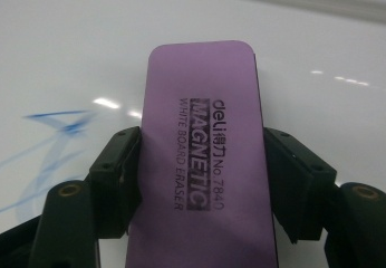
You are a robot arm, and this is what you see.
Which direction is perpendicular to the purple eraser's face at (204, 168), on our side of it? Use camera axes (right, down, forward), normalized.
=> [-0.05, -0.34, -0.94]
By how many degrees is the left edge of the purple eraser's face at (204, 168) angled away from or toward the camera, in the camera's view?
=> 0°
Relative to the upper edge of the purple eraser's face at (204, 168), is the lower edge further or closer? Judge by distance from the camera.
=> Closer
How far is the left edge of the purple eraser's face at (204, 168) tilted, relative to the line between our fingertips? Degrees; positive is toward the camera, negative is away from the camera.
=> -7
